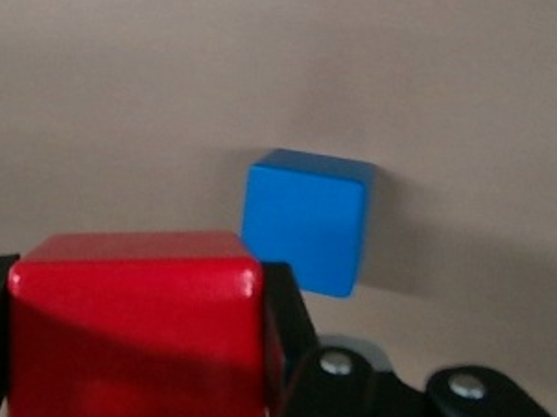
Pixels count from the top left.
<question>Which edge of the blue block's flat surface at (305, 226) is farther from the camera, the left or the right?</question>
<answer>Left</answer>
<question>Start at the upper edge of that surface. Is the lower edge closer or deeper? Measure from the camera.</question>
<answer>Deeper</answer>
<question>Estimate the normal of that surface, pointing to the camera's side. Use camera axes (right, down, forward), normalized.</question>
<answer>[-0.21, 0.18, -0.96]</answer>
